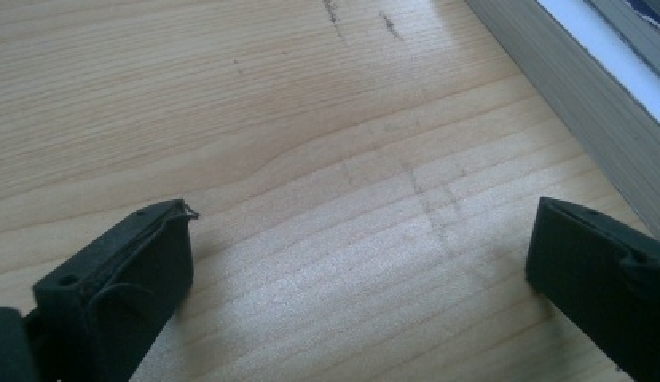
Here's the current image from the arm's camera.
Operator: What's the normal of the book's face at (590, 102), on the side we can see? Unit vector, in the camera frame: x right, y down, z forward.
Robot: x=-0.94, y=0.29, z=-0.17
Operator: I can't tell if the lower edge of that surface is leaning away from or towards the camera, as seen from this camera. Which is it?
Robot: away
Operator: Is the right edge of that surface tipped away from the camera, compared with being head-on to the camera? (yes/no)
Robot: no
